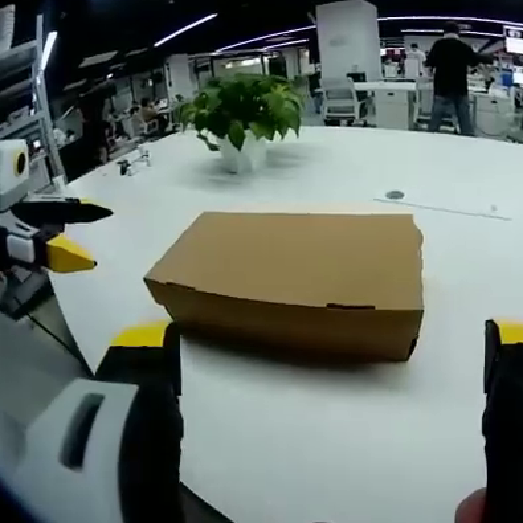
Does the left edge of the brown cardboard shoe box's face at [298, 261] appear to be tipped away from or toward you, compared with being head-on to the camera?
away
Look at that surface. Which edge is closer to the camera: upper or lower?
lower
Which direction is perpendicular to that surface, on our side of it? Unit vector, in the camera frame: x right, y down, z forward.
(-0.23, -0.76, -0.60)
